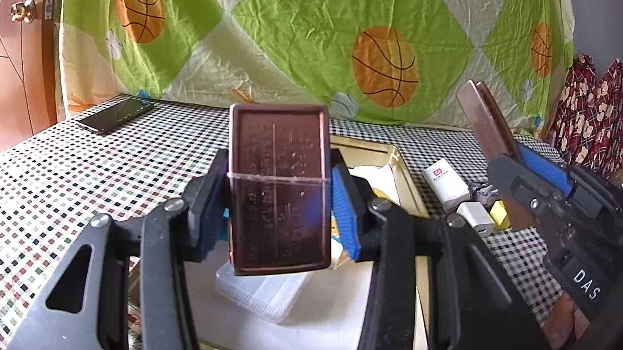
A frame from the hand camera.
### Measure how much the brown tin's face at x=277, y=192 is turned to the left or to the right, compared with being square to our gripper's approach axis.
7° right.

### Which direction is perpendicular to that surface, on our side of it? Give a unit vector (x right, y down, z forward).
(0.24, 0.01, -0.97)

